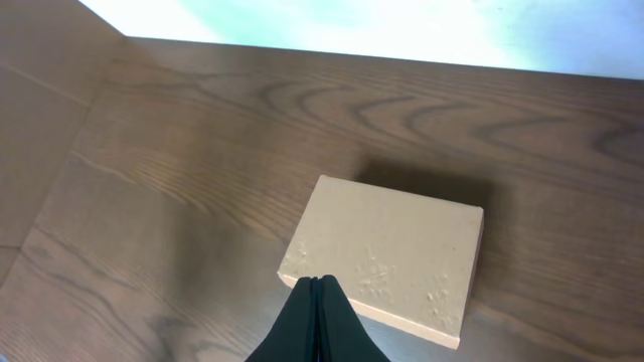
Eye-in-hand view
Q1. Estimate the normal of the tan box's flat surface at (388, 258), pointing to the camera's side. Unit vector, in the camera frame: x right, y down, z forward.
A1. x=-0.33, y=-0.32, z=-0.89

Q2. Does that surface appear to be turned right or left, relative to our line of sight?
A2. left

